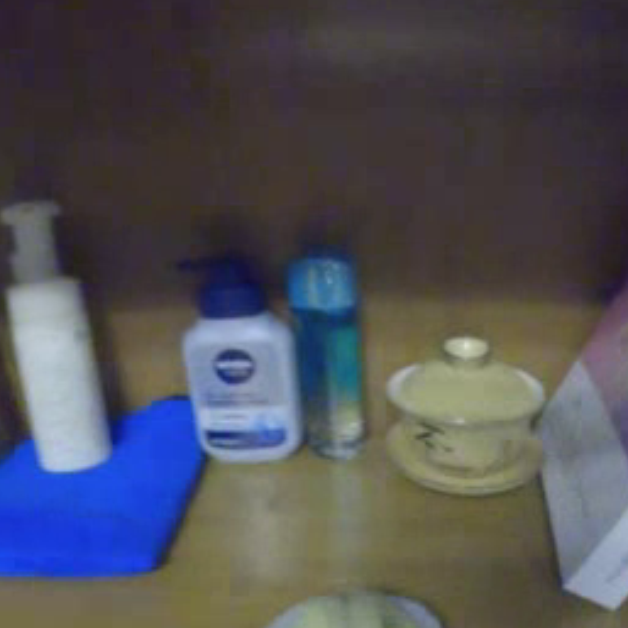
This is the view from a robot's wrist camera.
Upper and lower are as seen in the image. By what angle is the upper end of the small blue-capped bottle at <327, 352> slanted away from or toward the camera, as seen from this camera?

Toward by 26°

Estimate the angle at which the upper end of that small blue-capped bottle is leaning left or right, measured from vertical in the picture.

Left by 6°

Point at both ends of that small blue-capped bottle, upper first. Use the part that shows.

<316, 248> and <337, 458>

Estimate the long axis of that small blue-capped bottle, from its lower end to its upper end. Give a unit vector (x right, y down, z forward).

x=-0.08, y=-0.92, z=-0.38

